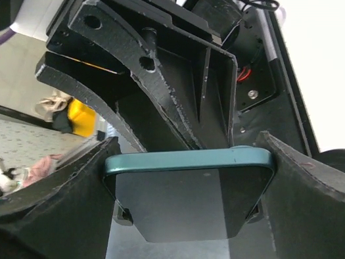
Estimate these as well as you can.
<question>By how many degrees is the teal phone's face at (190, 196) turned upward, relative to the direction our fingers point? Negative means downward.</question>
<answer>1</answer>
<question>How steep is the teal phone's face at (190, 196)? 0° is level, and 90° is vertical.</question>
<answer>86 deg</answer>
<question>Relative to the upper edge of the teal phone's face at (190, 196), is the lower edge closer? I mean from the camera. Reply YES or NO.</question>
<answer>NO</answer>
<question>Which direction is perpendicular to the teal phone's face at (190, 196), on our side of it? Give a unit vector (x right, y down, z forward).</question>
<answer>[-0.01, 0.81, -0.58]</answer>
